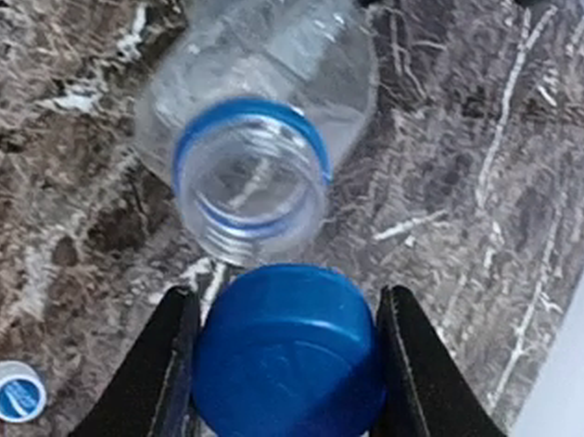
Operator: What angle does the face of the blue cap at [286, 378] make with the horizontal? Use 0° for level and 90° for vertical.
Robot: 42°.
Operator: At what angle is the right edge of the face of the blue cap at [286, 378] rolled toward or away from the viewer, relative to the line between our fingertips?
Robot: Toward by 2°.
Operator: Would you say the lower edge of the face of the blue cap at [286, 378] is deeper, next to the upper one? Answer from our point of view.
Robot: Yes.
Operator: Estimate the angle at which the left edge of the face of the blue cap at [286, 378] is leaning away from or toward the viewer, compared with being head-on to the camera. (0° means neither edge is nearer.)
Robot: Away by 3°.
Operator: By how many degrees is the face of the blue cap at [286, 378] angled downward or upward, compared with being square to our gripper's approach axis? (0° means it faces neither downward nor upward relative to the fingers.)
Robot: Up by 28°.
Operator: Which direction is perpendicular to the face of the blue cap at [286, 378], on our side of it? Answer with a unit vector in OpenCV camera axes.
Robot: x=-0.04, y=0.31, z=-0.95
